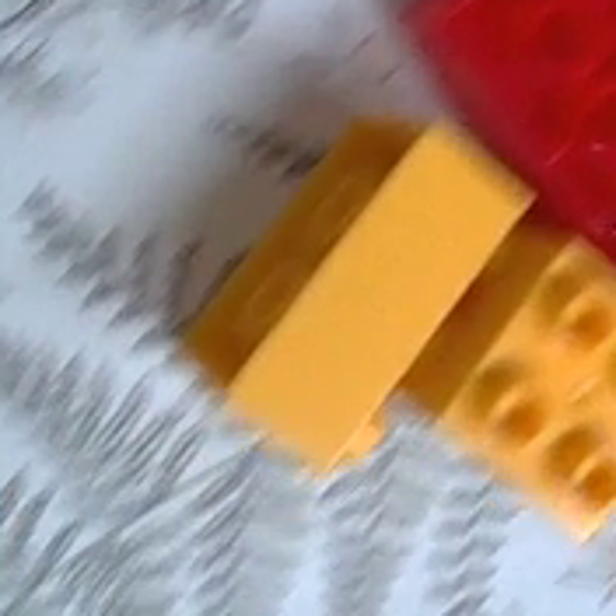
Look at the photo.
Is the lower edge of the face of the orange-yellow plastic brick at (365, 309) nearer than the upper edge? no
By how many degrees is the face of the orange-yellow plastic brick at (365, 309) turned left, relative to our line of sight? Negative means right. -17
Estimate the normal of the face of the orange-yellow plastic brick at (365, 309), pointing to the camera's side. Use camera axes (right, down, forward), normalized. (0.25, 0.18, -0.95)
